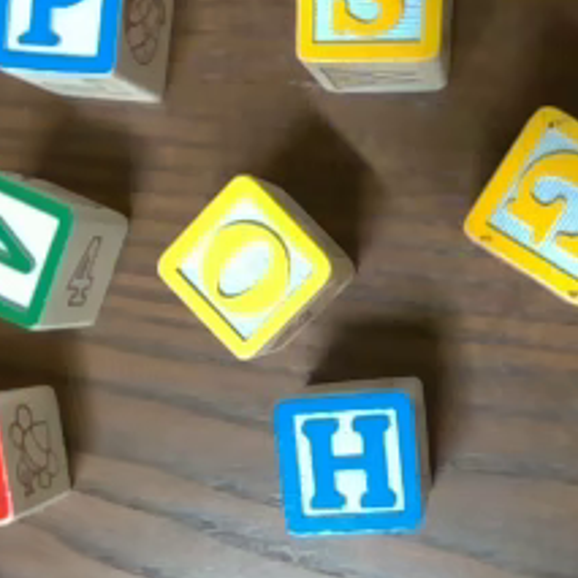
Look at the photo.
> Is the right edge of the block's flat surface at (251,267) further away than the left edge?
No.
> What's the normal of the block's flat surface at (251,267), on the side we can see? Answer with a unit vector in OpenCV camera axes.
(-0.24, 0.00, -0.97)
